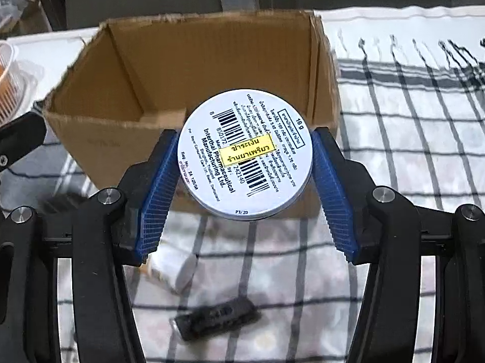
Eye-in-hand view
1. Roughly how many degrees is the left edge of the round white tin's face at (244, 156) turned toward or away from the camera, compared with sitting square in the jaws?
2° away from the camera.
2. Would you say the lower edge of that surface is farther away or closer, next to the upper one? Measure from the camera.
Closer.
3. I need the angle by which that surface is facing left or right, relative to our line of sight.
2° left.
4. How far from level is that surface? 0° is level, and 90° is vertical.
22°.
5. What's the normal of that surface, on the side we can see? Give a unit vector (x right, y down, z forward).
(-0.03, -0.15, -0.99)
